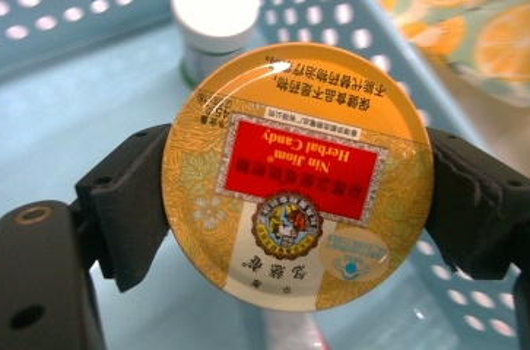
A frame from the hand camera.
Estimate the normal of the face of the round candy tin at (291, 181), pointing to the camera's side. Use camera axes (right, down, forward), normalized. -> (-0.10, 0.13, -0.99)
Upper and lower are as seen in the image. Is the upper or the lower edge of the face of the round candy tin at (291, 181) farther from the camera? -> the lower edge
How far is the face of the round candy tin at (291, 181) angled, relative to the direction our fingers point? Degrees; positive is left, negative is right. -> 5
